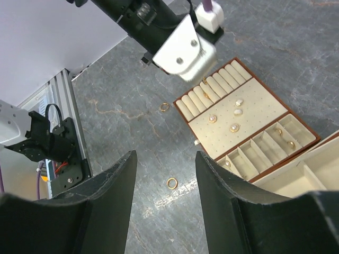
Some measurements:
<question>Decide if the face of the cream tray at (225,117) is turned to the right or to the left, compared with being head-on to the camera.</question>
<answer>to the left</answer>
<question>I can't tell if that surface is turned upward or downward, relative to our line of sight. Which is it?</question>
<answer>upward</answer>
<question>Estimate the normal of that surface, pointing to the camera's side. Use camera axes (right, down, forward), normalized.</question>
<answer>(-0.40, -0.37, -0.84)</answer>
